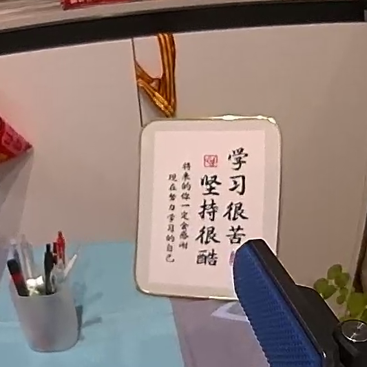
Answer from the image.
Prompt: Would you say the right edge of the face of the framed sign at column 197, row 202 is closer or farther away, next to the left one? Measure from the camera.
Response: closer

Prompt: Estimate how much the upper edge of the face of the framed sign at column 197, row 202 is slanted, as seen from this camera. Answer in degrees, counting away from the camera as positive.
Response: -3

